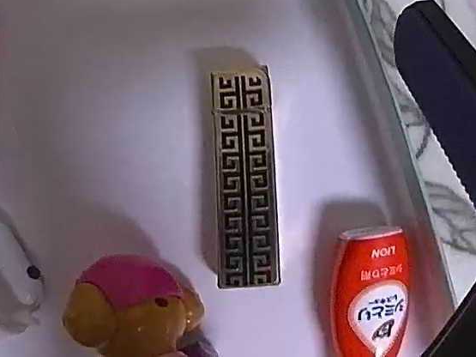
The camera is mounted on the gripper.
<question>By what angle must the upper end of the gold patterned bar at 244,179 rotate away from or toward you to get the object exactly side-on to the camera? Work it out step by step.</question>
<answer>Ends: upper 236,69; lower 250,287
Axis, lower to upper (right, down, forward): x=-0.07, y=-1.00, z=0.00
Result: 0°</answer>
